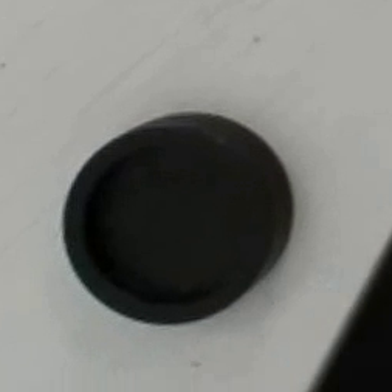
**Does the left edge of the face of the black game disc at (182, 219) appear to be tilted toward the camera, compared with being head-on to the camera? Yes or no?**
no

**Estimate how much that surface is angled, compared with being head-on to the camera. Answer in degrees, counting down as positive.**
22

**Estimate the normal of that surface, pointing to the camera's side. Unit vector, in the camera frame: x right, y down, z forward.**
x=-0.46, y=0.31, z=-0.83

